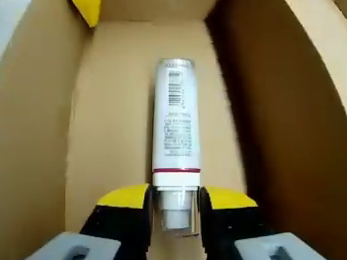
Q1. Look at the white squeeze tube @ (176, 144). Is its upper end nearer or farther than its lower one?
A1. Farther

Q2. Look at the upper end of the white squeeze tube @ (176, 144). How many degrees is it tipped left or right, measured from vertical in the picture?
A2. Right by 1°

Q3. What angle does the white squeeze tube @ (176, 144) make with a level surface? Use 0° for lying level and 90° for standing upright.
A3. 0°

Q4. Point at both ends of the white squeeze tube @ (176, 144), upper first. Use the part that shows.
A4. (177, 58) and (174, 229)

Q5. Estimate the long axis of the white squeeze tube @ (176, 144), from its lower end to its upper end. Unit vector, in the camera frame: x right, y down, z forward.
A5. x=0.02, y=-0.94, z=0.34

